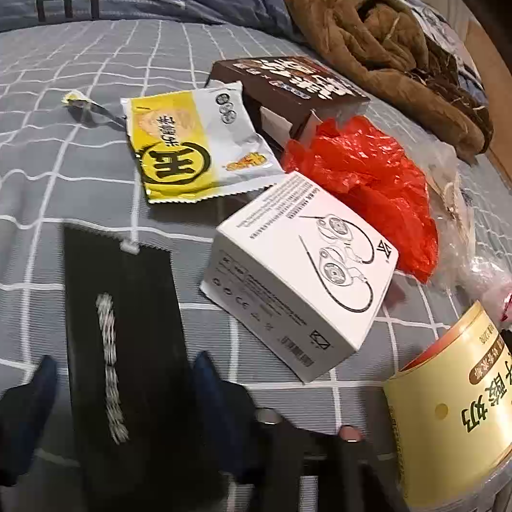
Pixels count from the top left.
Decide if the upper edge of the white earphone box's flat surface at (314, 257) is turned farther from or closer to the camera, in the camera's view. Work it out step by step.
Normal (right, down, forward): x=0.28, y=-0.62, z=-0.74
Result: farther from the camera
